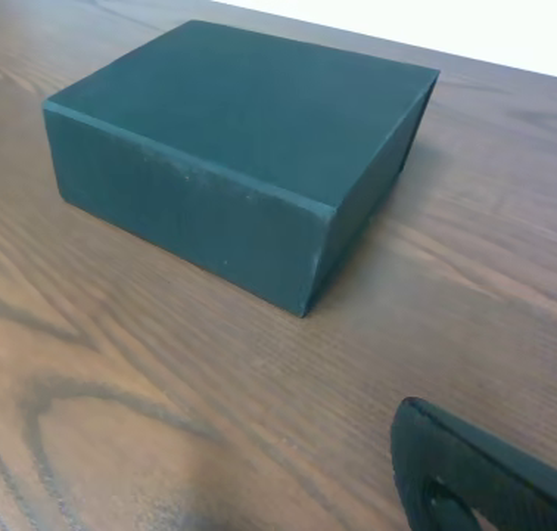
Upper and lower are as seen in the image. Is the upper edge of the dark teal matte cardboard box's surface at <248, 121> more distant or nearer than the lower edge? more distant
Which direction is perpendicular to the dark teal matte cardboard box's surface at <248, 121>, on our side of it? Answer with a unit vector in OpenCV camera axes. [0.13, -0.68, -0.72]
